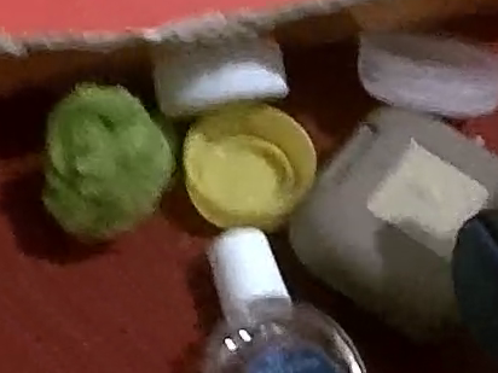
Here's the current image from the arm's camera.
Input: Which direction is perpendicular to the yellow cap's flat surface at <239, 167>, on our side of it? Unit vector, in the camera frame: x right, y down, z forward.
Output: [0.21, -0.44, -0.87]
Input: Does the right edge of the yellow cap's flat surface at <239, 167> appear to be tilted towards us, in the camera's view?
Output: No.
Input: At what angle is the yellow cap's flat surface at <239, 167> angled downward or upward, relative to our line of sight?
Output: 28° up.
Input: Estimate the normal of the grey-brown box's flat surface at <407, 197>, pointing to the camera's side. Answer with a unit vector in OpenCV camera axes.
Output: [0.09, -0.50, -0.86]
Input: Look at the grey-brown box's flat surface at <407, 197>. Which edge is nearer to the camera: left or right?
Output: Left.
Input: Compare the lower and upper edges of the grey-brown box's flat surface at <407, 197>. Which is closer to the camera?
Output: Lower.
